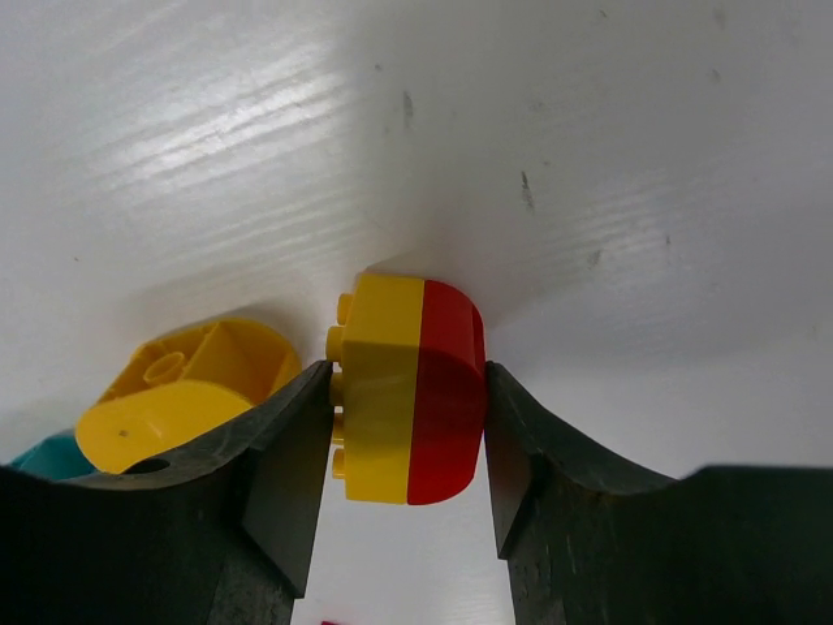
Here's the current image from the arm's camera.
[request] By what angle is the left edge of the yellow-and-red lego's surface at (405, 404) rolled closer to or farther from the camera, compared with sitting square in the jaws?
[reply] Farther from the camera by 1 degree.
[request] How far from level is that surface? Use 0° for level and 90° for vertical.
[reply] 5 degrees.
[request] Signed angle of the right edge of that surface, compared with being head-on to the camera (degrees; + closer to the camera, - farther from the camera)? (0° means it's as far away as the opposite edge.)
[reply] 4
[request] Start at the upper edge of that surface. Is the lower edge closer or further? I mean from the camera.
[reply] Further.
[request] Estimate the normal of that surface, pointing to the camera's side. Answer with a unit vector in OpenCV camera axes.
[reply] (-0.04, 0.48, -0.87)
